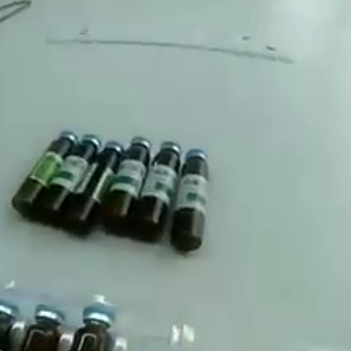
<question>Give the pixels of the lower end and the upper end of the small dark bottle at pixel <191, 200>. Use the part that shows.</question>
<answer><183, 251> and <197, 148></answer>
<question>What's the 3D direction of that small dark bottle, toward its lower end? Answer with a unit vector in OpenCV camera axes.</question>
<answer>(-0.13, 0.75, -0.65)</answer>
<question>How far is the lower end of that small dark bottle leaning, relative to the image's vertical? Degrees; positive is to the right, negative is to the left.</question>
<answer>-8</answer>
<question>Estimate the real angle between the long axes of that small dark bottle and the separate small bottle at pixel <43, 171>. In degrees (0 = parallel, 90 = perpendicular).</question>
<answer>8 degrees</answer>
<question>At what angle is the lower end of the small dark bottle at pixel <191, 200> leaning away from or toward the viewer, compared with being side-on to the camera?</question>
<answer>Toward by 38 degrees</answer>
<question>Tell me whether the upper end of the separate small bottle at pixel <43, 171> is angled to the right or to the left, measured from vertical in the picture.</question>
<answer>Right</answer>
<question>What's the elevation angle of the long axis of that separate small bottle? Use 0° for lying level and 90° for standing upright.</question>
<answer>2 degrees</answer>
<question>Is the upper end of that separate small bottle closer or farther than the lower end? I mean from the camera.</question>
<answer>Farther</answer>
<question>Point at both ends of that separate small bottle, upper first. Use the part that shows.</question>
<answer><71, 131> and <16, 211></answer>
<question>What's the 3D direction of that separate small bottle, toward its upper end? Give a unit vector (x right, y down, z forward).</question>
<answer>(0.28, -0.71, 0.64)</answer>
